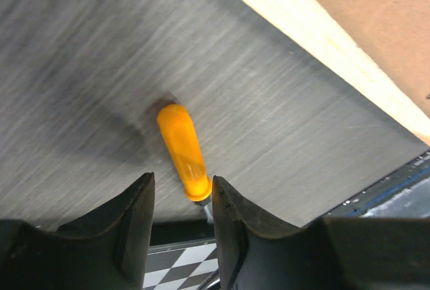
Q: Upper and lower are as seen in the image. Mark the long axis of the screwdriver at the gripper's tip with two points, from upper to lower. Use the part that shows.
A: [167, 105] and [211, 222]
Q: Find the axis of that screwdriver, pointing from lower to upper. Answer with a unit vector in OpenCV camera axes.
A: [-0.16, -0.68, -0.72]
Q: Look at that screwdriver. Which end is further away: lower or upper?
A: Lower
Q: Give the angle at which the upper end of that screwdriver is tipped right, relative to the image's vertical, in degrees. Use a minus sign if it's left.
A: -21
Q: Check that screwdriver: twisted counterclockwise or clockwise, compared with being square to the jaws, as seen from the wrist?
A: Counterclockwise
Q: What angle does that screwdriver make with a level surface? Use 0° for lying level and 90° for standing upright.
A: 6°
